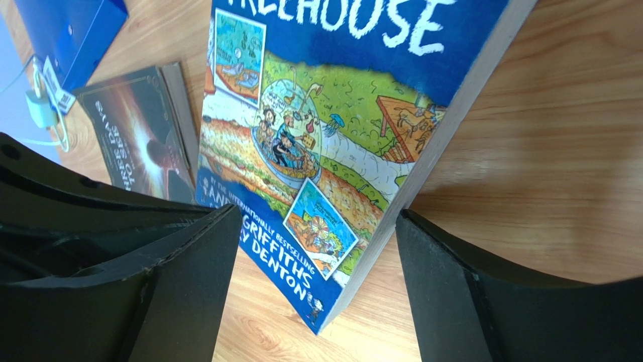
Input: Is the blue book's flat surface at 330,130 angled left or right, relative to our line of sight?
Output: left
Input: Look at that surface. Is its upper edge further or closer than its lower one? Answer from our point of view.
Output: closer
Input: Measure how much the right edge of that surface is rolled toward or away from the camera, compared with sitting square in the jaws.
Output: toward the camera by 41 deg
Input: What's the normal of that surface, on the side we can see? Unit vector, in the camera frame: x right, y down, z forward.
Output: x=-0.65, y=0.28, z=-0.70
